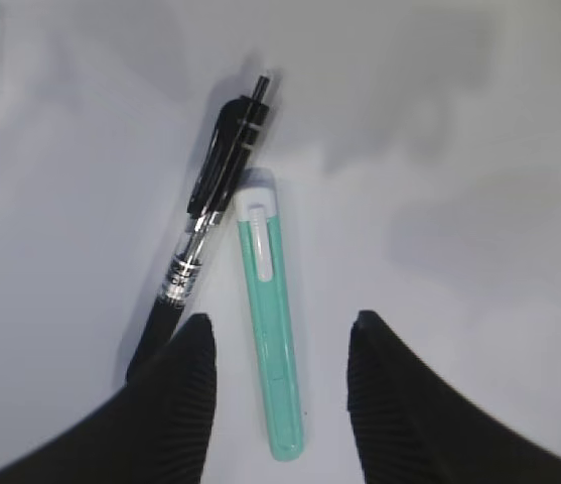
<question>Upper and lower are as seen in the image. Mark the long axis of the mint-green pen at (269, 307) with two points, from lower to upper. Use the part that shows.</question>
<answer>(289, 460) and (250, 169)</answer>
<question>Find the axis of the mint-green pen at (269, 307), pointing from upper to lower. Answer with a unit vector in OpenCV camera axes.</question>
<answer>[0.11, 0.92, 0.37]</answer>
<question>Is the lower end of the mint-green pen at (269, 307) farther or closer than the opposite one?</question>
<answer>farther</answer>
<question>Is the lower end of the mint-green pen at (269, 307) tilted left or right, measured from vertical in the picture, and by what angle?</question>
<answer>right by 8 deg</answer>
